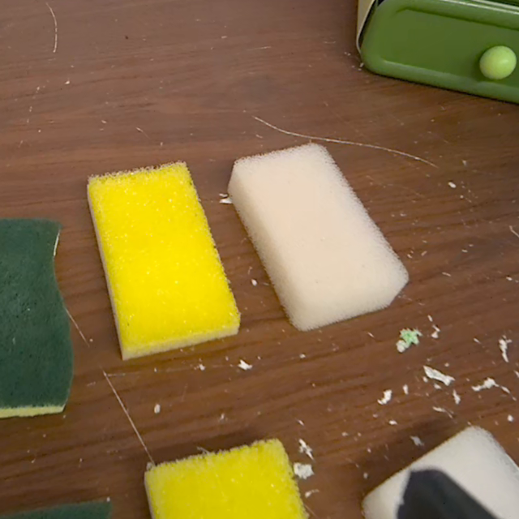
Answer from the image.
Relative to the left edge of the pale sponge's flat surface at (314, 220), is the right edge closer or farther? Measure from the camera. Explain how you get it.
Normal (right, down, forward): (0.15, -0.49, -0.86)
Result: Farther
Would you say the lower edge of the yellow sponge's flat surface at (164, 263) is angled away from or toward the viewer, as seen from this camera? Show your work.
Normal (right, down, forward): (0.21, -0.47, -0.86)
Result: Toward
